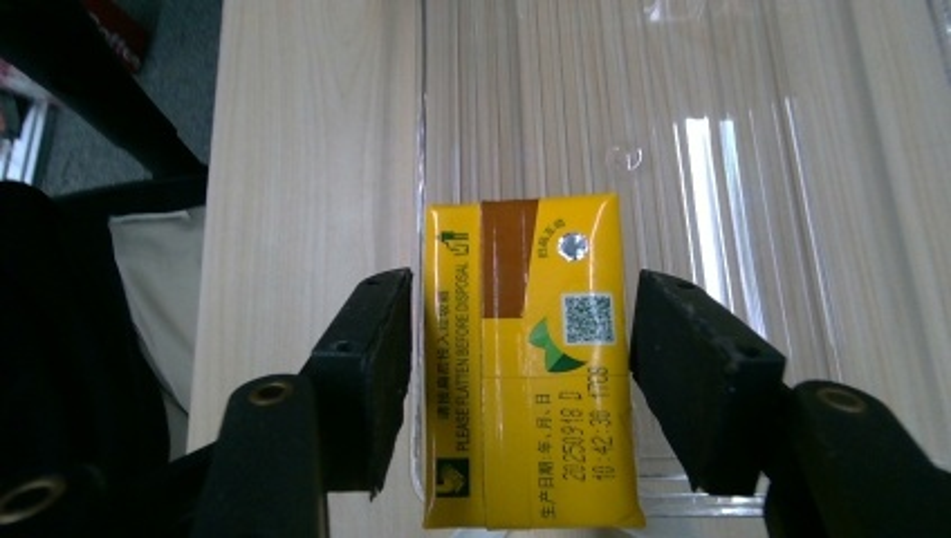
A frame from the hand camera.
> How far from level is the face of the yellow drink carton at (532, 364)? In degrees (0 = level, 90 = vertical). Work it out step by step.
Normal (right, down, forward): (-0.09, -0.21, -0.97)
Up: (-0.09, -0.23, -0.97)
Result: 1°
